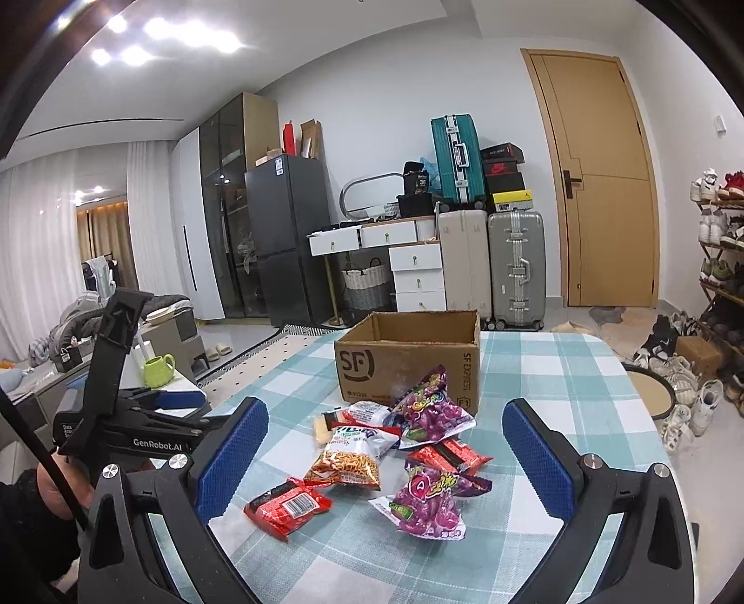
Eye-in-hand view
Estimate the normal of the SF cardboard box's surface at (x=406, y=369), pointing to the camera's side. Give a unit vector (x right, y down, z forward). (-0.42, 0.23, -0.88)
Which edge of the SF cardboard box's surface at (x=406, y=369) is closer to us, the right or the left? the right edge
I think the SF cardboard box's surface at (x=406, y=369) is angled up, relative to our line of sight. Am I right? nope
